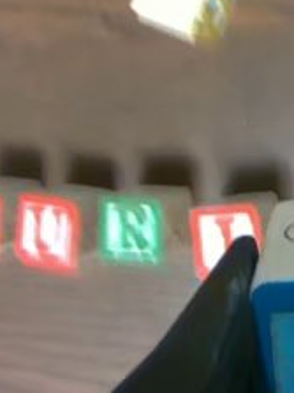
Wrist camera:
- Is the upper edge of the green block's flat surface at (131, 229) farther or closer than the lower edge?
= Closer
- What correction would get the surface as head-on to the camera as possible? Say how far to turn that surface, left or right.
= Turn it right by 29 degrees
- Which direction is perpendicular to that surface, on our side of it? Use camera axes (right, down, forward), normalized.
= [-0.46, 0.11, -0.88]
